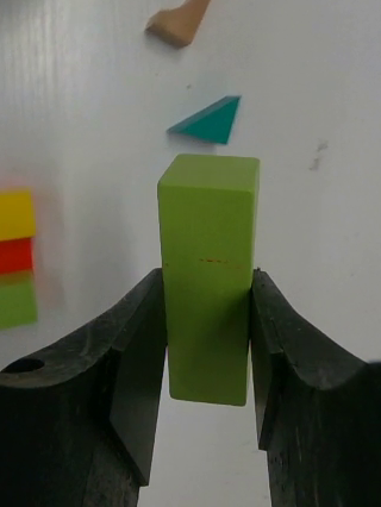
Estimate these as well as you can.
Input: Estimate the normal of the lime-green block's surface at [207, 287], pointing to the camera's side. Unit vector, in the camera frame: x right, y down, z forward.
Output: (-0.14, 0.49, -0.86)
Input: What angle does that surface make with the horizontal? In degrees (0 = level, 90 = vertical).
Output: 30°
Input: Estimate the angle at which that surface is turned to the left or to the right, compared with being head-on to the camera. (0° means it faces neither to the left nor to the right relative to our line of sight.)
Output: Left by 7°
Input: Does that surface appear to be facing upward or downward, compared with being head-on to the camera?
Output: Down
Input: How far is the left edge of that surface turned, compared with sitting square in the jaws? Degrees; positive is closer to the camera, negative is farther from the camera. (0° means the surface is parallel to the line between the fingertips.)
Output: -4
